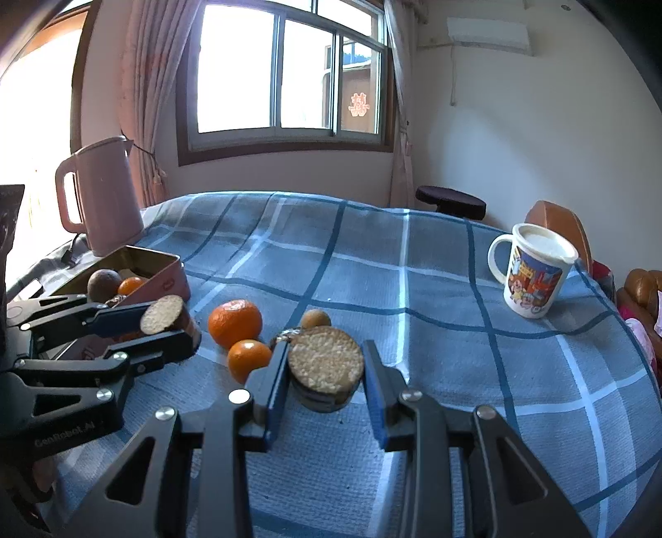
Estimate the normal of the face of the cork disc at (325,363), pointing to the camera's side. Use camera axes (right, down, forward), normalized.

[0.10, -0.75, -0.66]

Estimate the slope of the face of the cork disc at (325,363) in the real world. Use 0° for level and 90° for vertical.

12°

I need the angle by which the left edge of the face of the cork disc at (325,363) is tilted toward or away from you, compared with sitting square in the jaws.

toward me by 5°

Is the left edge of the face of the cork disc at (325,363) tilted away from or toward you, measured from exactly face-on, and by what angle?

toward me by 6°

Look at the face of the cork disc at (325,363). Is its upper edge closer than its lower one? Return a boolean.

false

